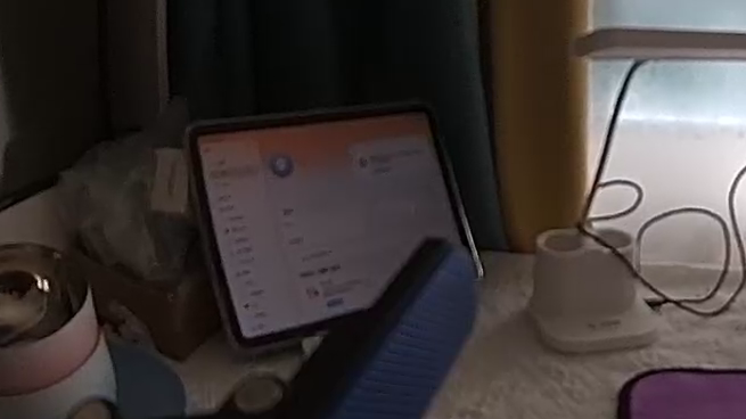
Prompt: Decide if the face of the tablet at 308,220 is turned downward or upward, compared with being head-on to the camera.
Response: up

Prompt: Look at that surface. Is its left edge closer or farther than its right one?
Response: closer

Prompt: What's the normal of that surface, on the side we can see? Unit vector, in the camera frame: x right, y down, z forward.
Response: [0.37, -0.17, -0.91]

